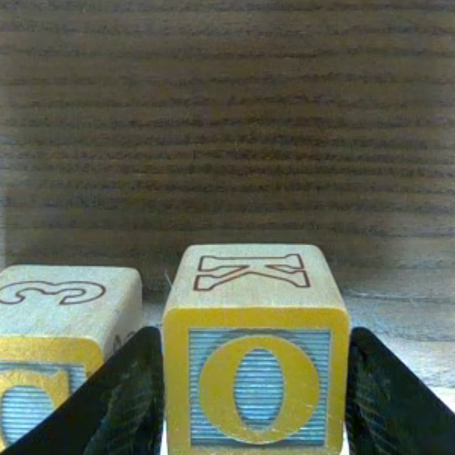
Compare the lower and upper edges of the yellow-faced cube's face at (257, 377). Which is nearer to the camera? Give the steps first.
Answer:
Normal (right, down, forward): [-0.02, 0.24, -0.97]
Result: the upper edge
